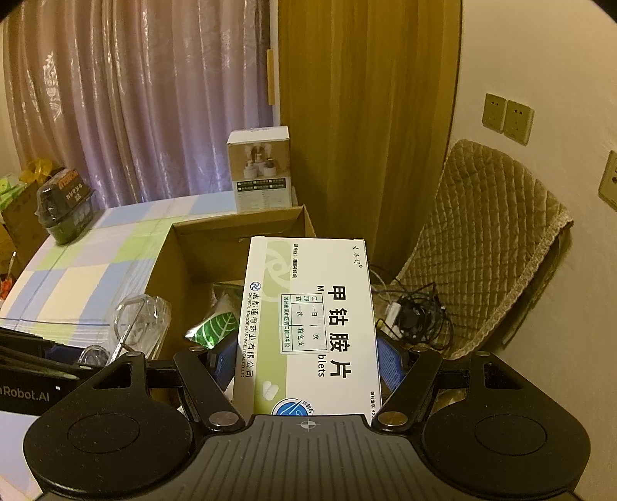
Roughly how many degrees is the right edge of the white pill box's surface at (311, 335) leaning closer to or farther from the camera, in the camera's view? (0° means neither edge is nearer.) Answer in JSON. {"direction": "farther", "degrees": 3}
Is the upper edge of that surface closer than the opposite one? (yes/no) no
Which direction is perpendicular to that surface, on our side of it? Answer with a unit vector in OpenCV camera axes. (0.04, -0.61, -0.79)
